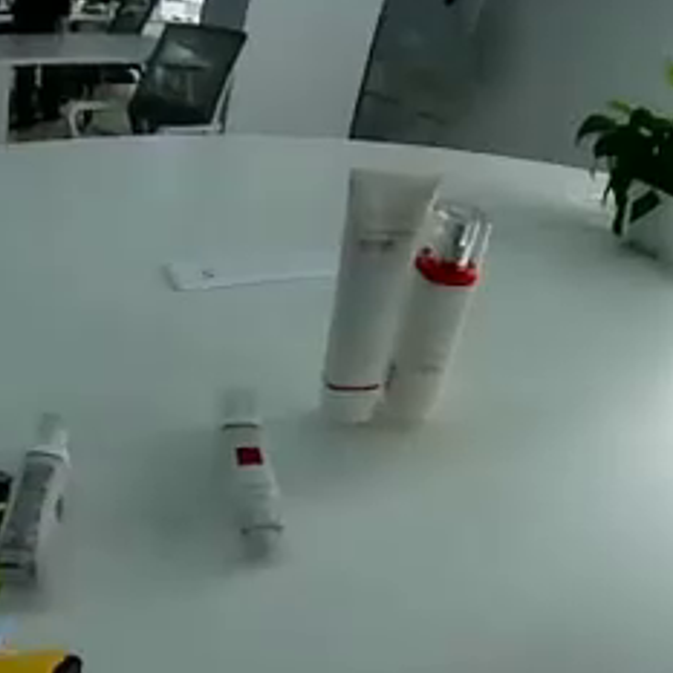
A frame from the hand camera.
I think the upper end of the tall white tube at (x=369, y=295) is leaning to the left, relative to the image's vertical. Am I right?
Nope.

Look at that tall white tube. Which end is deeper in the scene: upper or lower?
Lower.

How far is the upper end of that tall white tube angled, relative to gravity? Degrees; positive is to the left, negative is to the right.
1

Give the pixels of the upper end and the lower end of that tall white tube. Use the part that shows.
(x=397, y=168) and (x=344, y=422)

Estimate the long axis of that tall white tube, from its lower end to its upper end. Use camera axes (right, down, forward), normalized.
x=0.15, y=-0.86, z=-0.48

